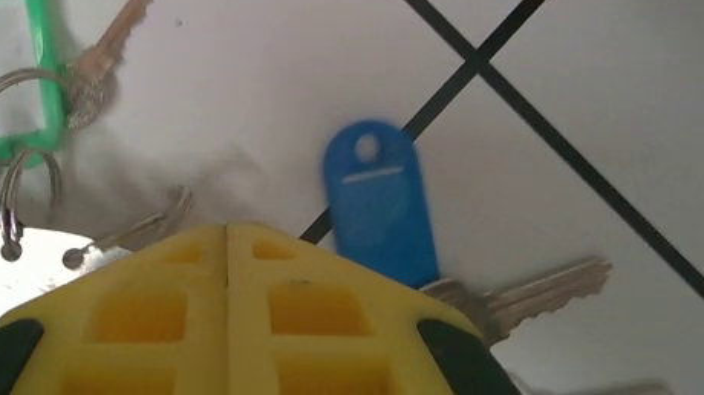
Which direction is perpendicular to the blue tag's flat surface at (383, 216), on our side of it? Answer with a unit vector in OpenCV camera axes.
(0.27, 0.18, -0.95)

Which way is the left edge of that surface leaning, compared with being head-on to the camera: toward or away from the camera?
Toward the camera

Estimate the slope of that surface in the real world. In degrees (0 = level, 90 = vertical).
1°

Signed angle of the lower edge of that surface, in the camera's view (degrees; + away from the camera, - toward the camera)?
12

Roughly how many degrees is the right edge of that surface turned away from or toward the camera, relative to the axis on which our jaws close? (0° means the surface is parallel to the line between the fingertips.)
Away from the camera by 4°

